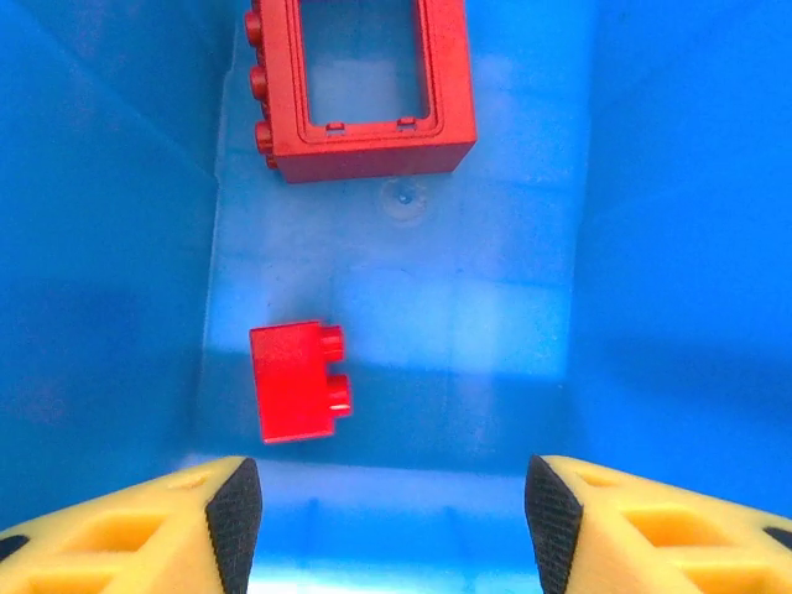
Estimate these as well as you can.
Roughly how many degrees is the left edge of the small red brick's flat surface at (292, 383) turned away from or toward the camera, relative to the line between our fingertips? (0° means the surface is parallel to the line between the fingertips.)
7 degrees toward
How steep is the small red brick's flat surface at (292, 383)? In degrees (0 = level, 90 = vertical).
4 degrees
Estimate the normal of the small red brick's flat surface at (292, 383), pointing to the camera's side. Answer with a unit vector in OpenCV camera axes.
x=0.14, y=-0.04, z=-0.99
